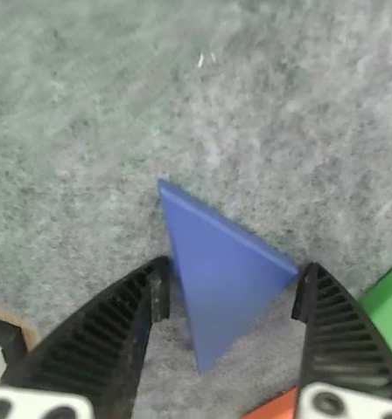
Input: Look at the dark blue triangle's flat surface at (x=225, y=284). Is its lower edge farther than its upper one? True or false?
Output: true
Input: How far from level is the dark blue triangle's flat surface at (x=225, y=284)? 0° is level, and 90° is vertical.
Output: 3°
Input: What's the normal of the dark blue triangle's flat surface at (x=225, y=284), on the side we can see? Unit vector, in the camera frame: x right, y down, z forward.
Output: (0.06, 0.38, -0.92)
